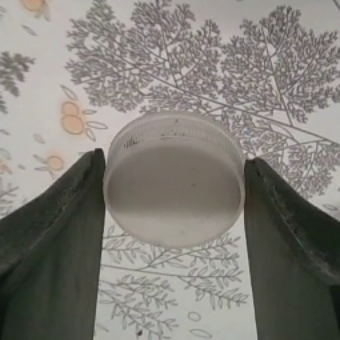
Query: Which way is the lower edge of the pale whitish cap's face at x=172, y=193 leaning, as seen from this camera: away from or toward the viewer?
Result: Away from the viewer.
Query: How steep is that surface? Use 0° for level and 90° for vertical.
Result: 15°.
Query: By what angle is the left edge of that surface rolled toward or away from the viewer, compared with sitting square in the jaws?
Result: 0°.
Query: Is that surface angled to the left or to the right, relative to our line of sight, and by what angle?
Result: 2° to the left.
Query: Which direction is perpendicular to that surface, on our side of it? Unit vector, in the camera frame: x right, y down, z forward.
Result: x=-0.03, y=0.60, z=-0.80
